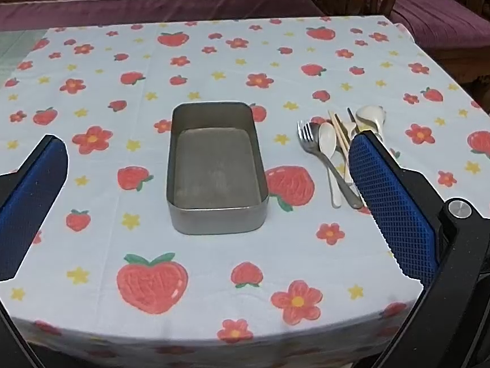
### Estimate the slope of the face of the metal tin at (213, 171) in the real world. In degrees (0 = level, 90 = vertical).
1°.

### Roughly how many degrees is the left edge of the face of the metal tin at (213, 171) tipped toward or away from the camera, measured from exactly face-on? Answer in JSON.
{"direction": "none", "degrees": 0}

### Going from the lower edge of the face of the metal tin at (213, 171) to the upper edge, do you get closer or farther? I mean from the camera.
Farther.

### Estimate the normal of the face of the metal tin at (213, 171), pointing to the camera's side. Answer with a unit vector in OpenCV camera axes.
[0.05, -0.64, -0.77]

